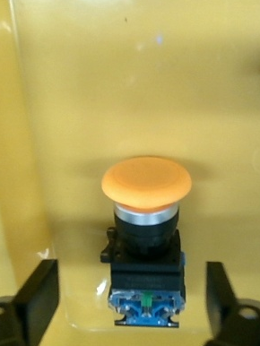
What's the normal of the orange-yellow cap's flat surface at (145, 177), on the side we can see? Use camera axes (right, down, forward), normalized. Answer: [-0.03, -0.83, -0.55]
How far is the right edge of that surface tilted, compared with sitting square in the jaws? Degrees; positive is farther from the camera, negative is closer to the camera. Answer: 1
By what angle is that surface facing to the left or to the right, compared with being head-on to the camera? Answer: 0 degrees
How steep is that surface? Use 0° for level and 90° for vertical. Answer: 80 degrees
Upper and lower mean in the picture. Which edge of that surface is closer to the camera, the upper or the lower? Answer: the lower edge
